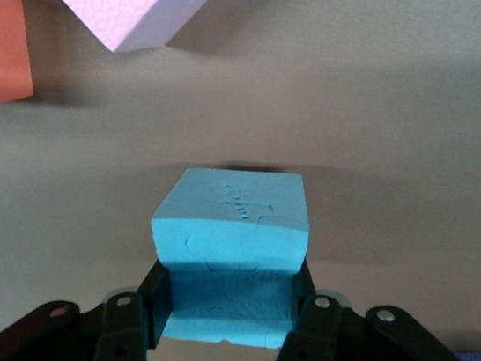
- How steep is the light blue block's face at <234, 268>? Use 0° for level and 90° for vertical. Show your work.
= Normal (right, down, forward): (-0.12, 0.40, -0.91)
Up: (-0.12, 0.39, -0.91)
Result: 1 degree
